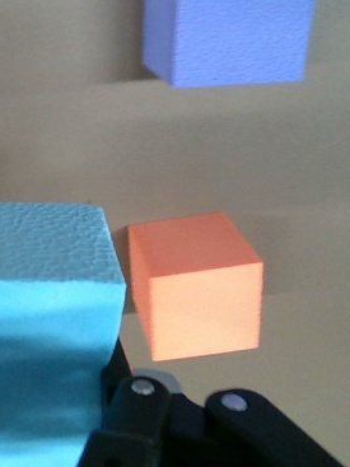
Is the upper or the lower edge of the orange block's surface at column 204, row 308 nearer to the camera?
Upper
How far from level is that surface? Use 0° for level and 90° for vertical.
4°
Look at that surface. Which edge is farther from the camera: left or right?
Right
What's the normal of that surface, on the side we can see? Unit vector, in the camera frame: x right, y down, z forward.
[0.29, 0.45, -0.85]
